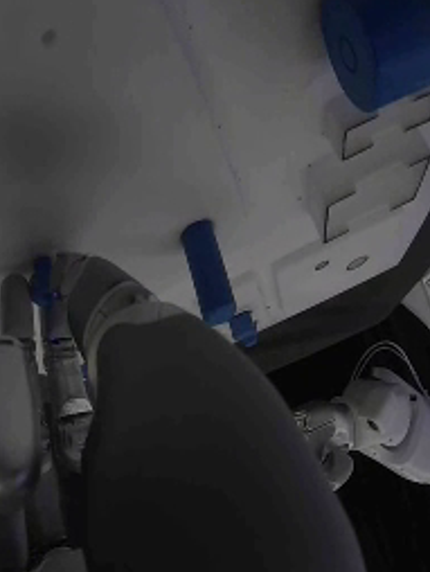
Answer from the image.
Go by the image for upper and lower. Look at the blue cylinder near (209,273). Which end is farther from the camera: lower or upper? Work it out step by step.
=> Ends: upper (193,223); lower (224,323)
Axis, lower to upper (right, down, forward): [-0.33, -0.88, 0.35]
Result: the upper end
